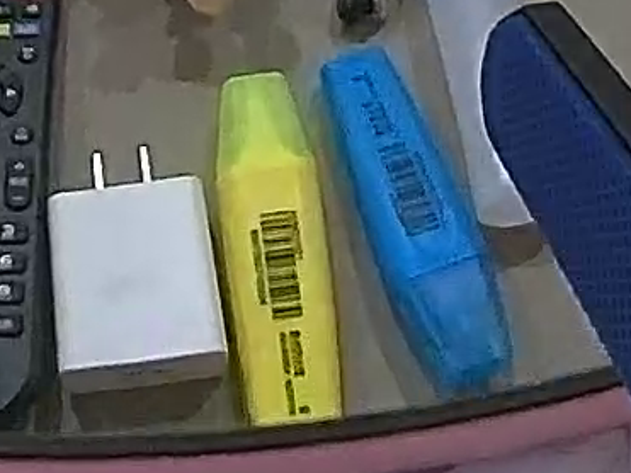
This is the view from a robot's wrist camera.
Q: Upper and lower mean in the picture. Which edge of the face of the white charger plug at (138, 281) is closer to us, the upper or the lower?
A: the lower edge
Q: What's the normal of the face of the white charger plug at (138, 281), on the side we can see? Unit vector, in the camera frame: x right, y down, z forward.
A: (0.05, -0.41, -0.91)
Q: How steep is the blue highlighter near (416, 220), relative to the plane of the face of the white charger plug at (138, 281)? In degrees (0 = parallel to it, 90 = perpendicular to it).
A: 0 deg
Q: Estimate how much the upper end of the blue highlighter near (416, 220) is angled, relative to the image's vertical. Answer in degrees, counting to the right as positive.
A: -21
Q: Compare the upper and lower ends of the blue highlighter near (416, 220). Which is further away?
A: the upper end
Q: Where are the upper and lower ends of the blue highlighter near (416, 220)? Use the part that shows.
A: (347, 50) and (480, 389)
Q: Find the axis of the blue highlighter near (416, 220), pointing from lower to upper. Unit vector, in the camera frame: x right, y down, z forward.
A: (-0.30, -0.87, 0.38)
